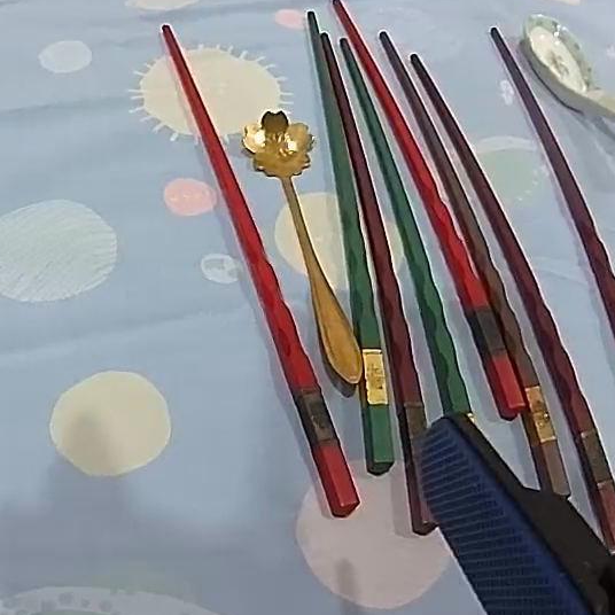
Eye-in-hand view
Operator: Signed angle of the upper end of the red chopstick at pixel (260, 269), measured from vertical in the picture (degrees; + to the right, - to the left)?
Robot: -21
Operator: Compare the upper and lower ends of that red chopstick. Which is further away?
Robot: Upper
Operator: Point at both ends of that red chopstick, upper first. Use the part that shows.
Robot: (163, 25) and (348, 515)
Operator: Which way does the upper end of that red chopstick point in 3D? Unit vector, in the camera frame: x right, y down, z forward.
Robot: x=-0.33, y=-0.80, z=0.51
